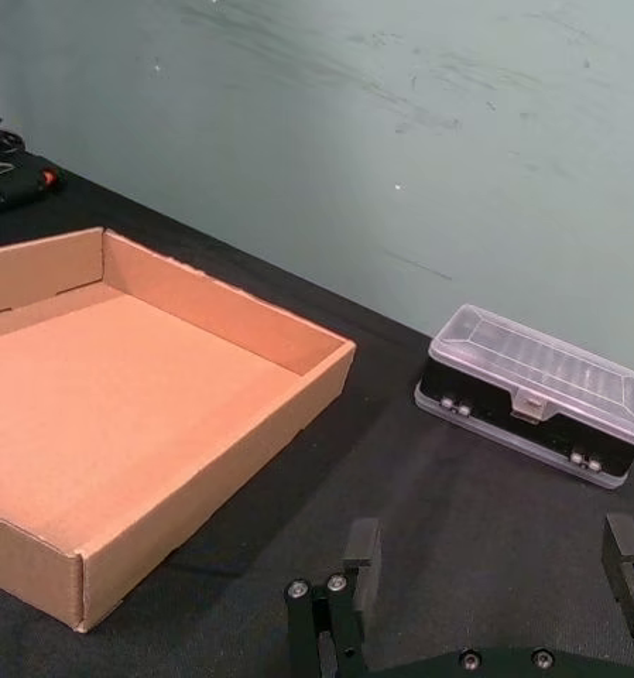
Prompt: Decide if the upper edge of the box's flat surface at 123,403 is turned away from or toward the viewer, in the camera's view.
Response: away

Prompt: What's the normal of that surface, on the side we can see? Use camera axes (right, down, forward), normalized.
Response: [0.20, -0.84, -0.51]

